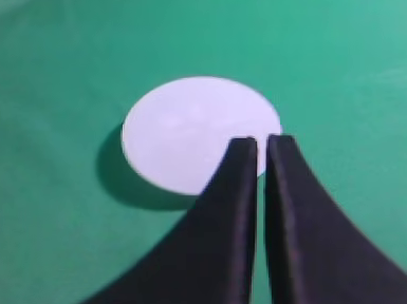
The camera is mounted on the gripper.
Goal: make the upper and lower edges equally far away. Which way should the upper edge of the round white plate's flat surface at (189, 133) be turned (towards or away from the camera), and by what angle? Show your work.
Normal (right, down, forward): [-0.02, -0.67, -0.74]
Result: Turn it 44° towards the camera
